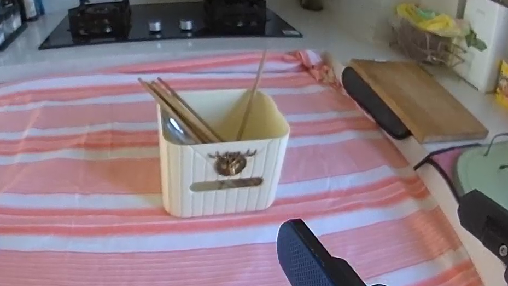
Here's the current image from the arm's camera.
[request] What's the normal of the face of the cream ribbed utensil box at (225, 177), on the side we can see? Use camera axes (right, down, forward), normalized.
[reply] [0.26, 0.59, -0.76]
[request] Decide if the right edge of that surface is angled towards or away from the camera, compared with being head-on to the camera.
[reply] Away from the camera.
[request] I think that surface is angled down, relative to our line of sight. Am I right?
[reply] Yep.
